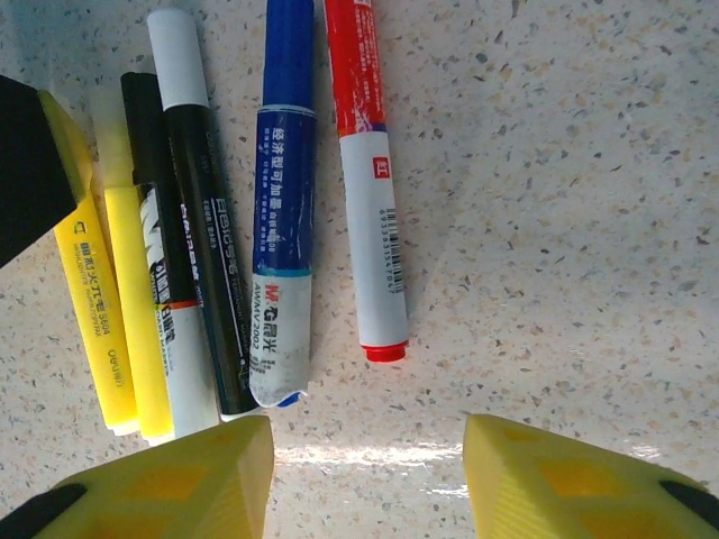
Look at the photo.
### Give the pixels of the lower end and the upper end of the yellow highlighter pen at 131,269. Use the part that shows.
158,443 and 105,86

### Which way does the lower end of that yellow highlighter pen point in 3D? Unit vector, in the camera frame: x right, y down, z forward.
[0.11, 0.99, 0.07]

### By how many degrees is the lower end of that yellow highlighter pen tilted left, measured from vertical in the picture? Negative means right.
-8

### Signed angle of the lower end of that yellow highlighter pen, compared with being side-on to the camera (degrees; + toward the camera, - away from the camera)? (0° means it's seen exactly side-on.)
-1

